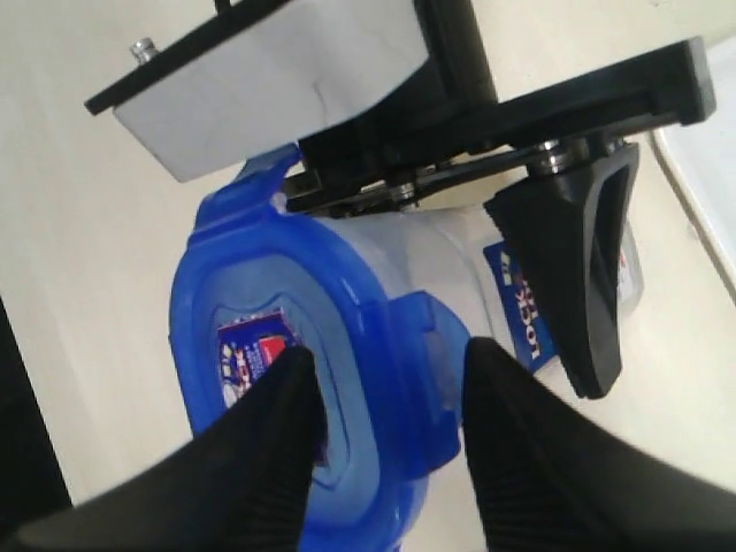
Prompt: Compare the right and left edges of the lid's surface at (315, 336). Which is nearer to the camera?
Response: The right edge

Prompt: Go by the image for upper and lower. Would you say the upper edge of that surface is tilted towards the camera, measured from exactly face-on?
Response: Yes

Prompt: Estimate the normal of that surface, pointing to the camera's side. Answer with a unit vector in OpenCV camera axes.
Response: [-0.61, 0.17, -0.78]

